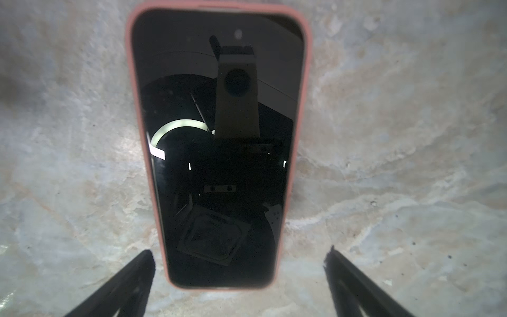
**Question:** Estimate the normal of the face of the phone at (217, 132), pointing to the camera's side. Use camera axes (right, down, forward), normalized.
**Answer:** x=0.09, y=0.33, z=-0.94

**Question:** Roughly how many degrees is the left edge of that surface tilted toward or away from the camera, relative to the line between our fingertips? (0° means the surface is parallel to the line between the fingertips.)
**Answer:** 0°

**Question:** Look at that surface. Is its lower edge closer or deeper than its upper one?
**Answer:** deeper

